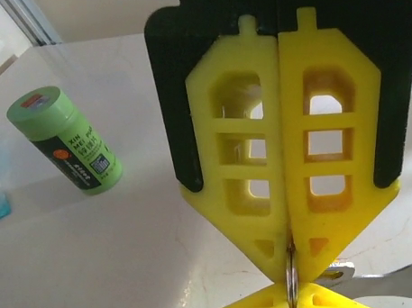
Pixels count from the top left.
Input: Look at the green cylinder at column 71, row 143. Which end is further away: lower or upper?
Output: the lower end
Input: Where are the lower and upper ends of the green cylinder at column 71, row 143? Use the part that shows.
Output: column 110, row 188 and column 26, row 93
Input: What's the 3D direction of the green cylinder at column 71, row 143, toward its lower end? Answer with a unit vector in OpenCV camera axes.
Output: [0.35, 0.69, 0.63]
